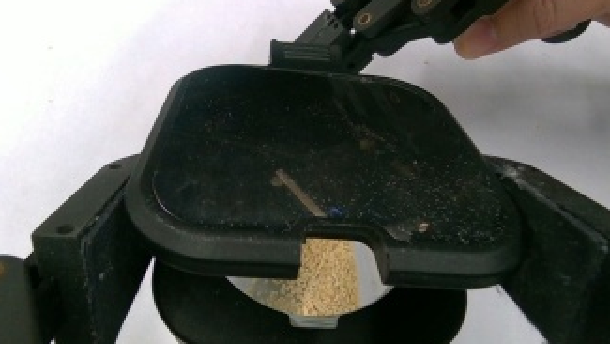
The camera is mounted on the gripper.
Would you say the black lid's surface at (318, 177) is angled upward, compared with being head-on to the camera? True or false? True
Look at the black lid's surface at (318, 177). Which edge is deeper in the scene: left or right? Right
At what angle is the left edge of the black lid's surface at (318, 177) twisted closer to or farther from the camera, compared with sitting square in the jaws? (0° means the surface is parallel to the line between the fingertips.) Closer by 5 degrees
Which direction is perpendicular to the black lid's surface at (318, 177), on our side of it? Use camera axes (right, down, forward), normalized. x=0.15, y=-0.68, z=-0.71
